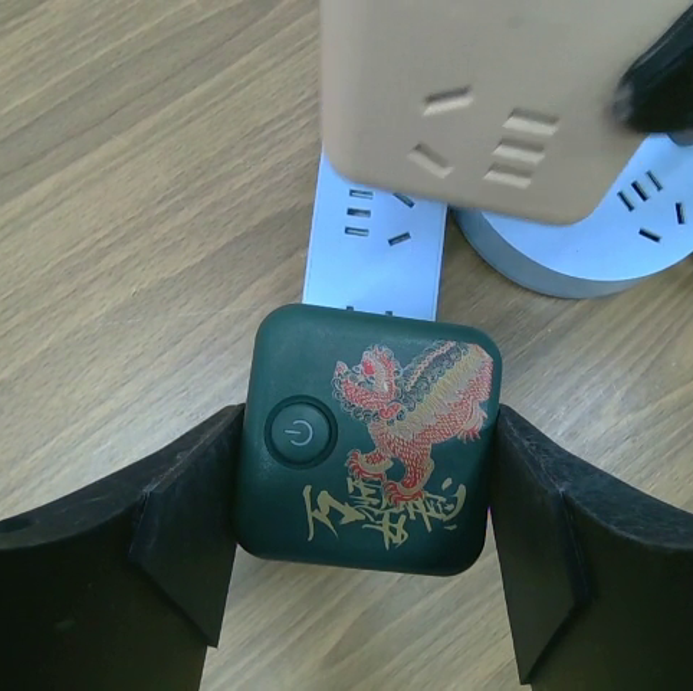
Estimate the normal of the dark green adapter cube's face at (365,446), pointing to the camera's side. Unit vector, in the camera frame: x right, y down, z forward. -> x=0.00, y=-0.09, z=-1.00
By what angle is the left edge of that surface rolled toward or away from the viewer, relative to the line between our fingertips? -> 5 degrees toward.
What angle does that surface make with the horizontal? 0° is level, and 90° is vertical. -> 1 degree.
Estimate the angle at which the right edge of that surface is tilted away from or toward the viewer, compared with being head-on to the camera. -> 2 degrees away.
